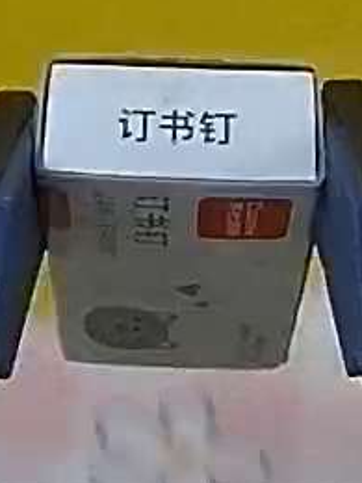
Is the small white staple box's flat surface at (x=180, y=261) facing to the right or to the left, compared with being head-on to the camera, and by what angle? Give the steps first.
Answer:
Normal (right, down, forward): (-0.04, 0.81, -0.58)
Result: 4° left
